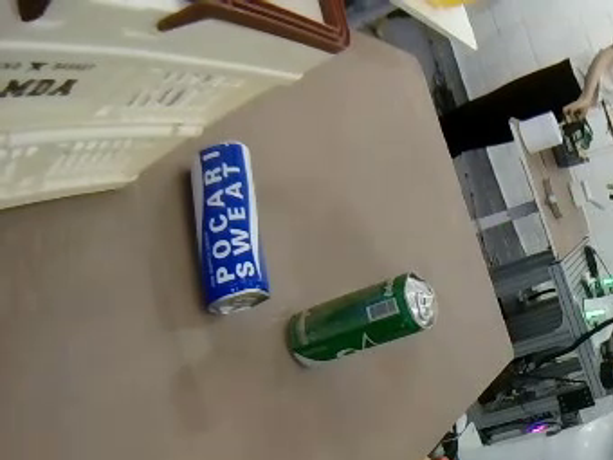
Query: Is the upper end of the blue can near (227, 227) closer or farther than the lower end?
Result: Farther.
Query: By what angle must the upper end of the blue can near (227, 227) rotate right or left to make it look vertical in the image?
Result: Turn it 5° right.
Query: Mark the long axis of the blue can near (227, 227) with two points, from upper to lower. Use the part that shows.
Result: (222, 143) and (236, 311)
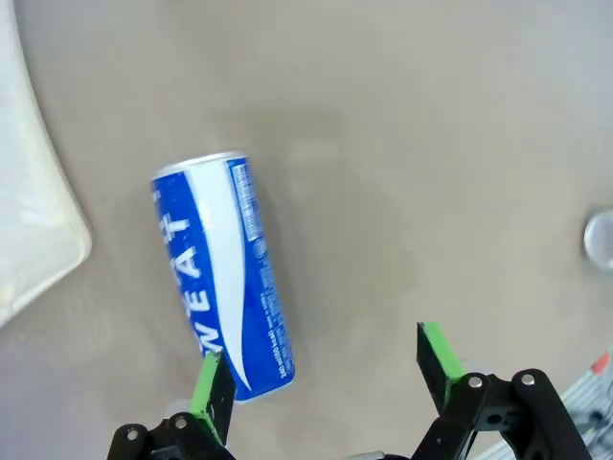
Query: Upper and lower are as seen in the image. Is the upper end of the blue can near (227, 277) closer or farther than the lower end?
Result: Closer.
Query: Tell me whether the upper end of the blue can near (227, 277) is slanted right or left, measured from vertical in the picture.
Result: Left.
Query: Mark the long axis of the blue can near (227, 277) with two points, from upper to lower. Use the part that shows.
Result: (193, 159) and (268, 392)
